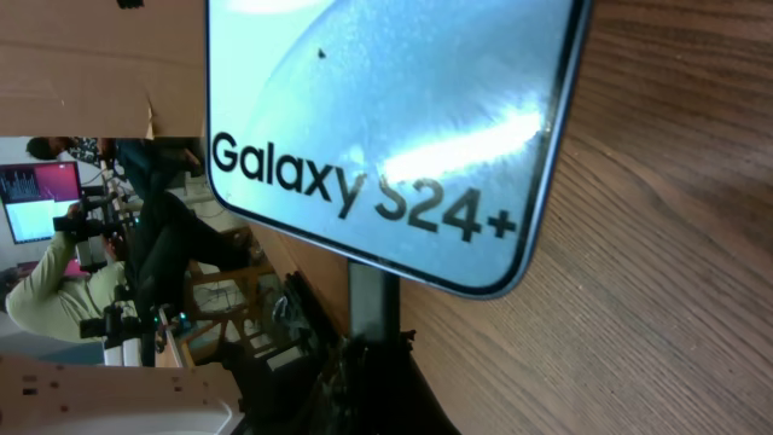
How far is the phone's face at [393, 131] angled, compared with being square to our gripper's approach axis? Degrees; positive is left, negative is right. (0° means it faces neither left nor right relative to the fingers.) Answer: 29
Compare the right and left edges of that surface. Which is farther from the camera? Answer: Left.
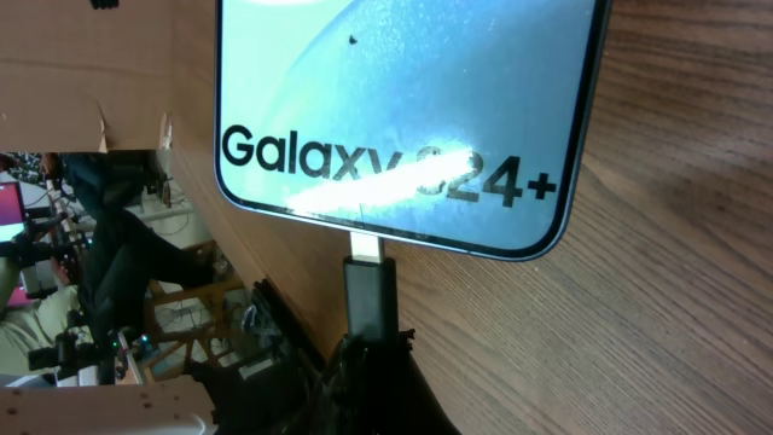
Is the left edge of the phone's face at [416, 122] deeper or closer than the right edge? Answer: Deeper.
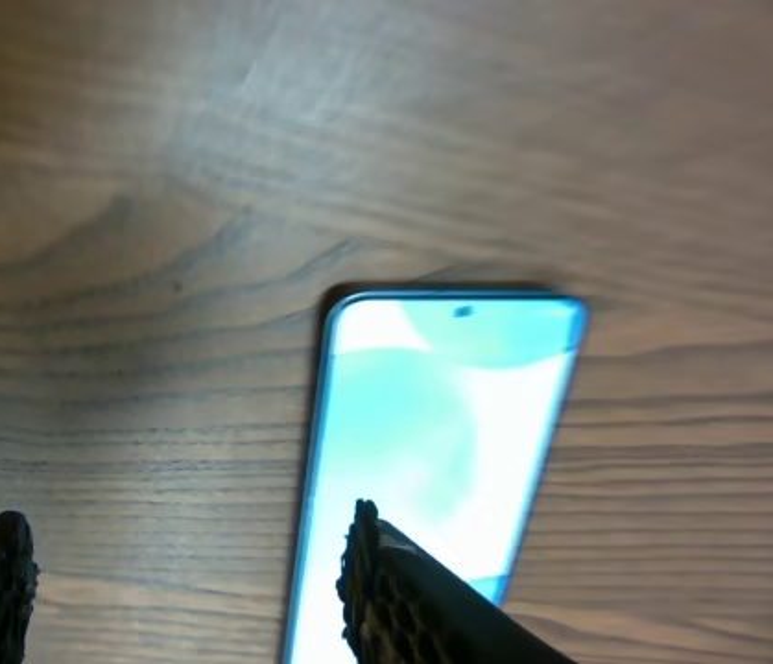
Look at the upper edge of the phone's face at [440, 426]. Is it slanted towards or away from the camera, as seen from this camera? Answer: Towards.
